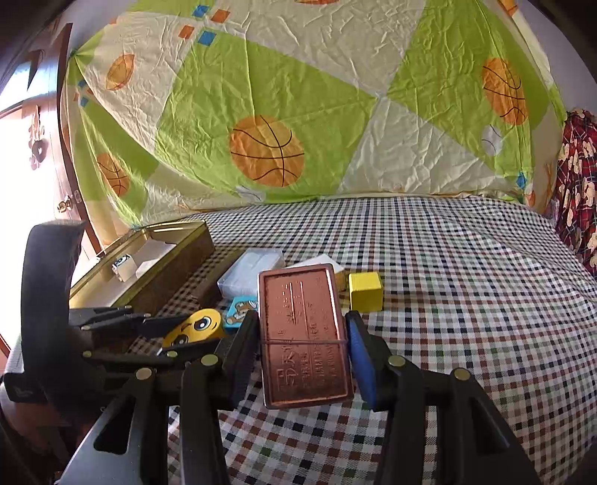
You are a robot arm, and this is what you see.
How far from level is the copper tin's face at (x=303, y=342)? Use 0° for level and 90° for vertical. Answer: 27 degrees
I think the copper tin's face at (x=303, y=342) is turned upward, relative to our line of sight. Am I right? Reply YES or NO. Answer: YES
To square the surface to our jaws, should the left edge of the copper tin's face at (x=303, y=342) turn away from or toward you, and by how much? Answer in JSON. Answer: {"turn": "toward", "degrees": 4}
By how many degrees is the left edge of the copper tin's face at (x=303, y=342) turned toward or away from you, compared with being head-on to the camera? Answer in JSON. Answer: {"direction": "away", "degrees": 3}
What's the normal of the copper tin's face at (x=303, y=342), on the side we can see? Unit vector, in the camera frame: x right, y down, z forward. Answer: (-0.07, -0.58, -0.81)
